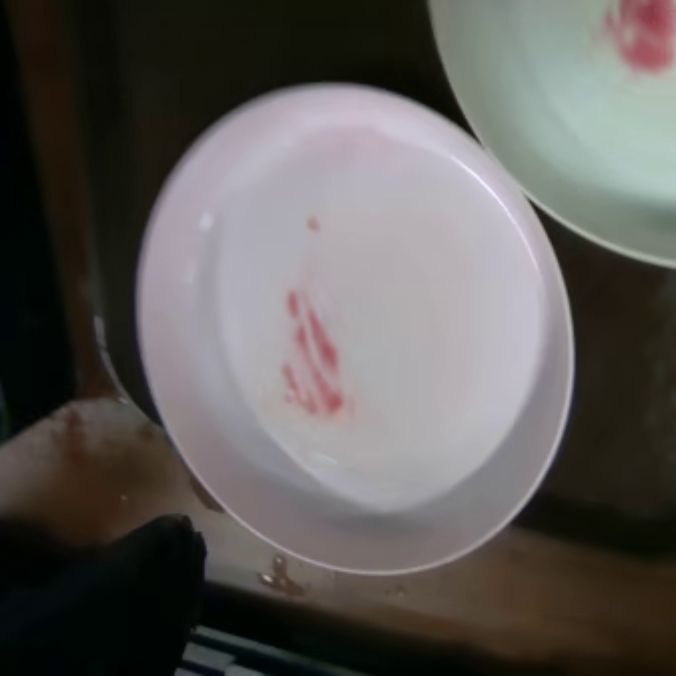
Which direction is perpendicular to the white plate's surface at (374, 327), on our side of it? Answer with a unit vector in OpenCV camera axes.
[-0.52, 0.26, -0.82]
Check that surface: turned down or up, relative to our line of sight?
down
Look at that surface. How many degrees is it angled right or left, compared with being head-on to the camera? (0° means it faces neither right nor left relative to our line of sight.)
29° left
